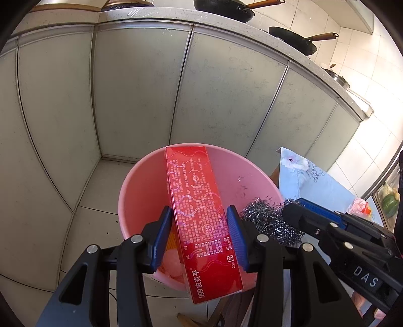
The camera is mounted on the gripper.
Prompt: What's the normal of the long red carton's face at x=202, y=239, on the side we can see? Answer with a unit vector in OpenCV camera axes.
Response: (0.15, -0.58, -0.80)

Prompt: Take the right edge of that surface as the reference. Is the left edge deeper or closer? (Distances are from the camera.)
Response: Closer.

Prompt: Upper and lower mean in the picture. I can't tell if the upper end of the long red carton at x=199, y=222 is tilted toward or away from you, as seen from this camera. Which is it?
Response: Away.

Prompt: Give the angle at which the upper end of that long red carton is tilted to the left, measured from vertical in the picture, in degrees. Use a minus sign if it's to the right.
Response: 13

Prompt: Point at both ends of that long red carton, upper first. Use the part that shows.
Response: x=182, y=143 and x=218, y=298

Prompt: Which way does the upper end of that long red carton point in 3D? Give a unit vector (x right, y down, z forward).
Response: (-0.22, -0.82, 0.53)

